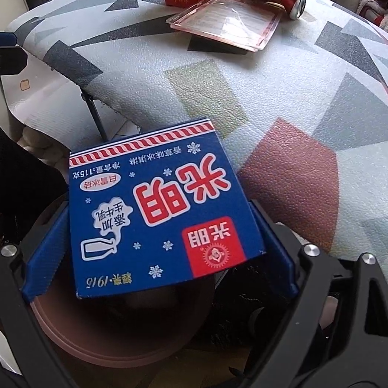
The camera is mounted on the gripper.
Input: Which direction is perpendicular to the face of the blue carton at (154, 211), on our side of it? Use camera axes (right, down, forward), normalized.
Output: x=0.03, y=-0.43, z=-0.90
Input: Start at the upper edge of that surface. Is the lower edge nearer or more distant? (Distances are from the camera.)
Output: nearer
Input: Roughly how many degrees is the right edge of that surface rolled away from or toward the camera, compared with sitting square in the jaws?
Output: toward by 6 degrees
